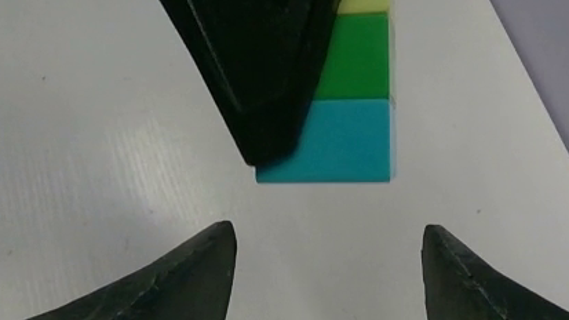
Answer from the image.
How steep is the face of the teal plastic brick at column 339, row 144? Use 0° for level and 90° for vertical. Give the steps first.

Normal (right, down, forward): (-0.16, 0.09, -0.98)
Up: (0.23, -0.40, -0.89)
Result: 37°

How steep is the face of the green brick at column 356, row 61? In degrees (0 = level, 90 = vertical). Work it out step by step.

Normal (right, down, forward): (-0.16, 0.08, -0.98)
Up: (0.23, -0.40, -0.89)
Result: 37°

